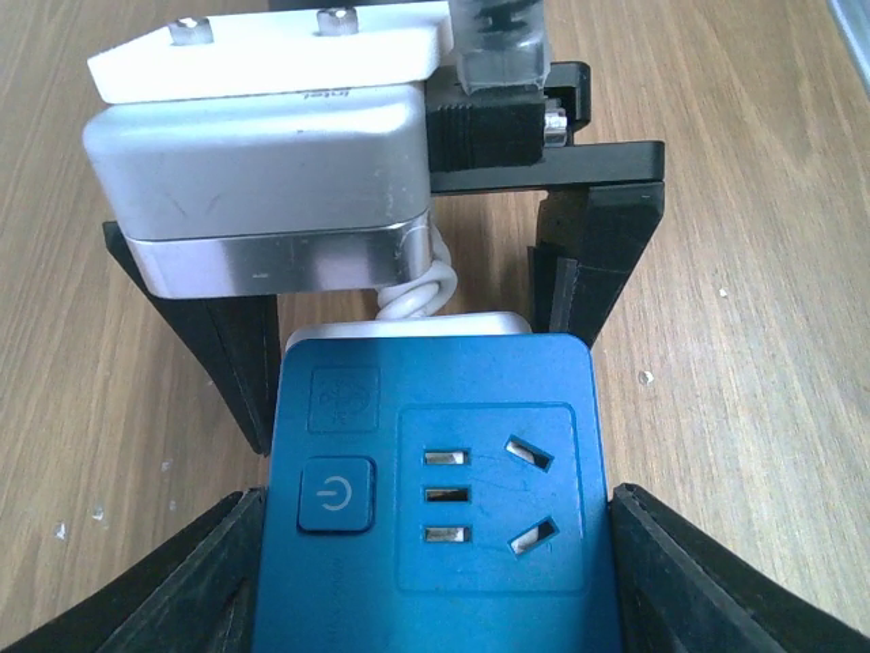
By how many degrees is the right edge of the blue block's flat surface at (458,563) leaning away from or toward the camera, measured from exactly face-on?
toward by 1 degree
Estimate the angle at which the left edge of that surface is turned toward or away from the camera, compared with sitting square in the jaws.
away by 2 degrees
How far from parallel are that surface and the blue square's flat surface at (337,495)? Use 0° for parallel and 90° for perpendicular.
4 degrees
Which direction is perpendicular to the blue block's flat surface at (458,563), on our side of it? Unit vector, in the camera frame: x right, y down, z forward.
[-0.05, -0.43, -0.90]
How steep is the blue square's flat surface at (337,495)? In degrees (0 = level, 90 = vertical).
7 degrees
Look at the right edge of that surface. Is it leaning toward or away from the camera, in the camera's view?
toward
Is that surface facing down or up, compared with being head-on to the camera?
up
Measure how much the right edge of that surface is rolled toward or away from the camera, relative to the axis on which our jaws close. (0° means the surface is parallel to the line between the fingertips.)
toward by 4 degrees
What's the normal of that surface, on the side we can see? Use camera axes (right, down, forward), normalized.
[-0.07, -0.49, -0.87]
